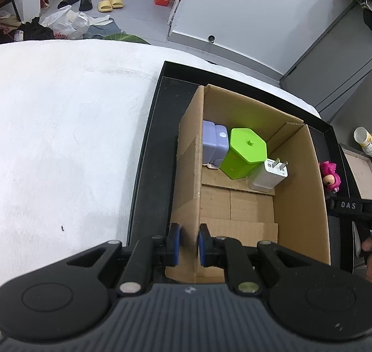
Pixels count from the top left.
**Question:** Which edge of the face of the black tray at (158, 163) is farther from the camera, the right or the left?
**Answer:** right

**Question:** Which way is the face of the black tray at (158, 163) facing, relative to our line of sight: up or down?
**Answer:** up

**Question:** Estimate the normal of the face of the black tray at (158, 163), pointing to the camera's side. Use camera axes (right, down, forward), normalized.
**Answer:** (0.30, -0.39, -0.87)

